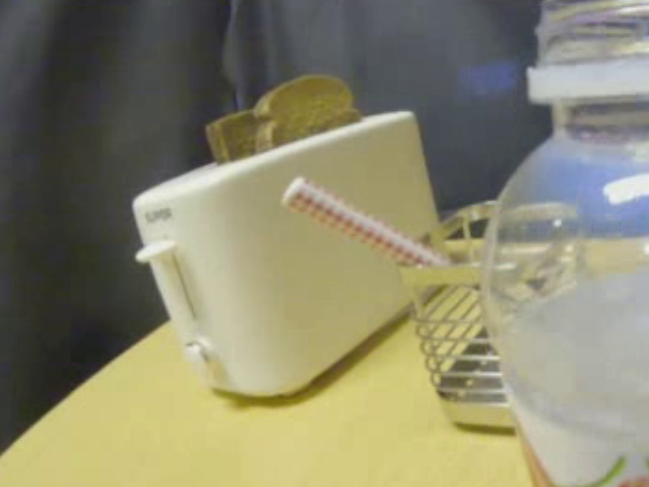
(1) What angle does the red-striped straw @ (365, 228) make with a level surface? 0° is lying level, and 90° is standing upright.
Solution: 47°
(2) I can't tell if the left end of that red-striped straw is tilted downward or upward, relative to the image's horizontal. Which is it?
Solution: up
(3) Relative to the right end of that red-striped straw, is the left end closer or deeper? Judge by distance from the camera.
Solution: closer
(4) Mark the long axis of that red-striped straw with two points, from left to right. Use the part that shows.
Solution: (288, 189) and (444, 268)
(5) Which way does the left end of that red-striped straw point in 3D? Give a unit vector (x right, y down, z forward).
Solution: [-0.87, -0.47, -0.15]
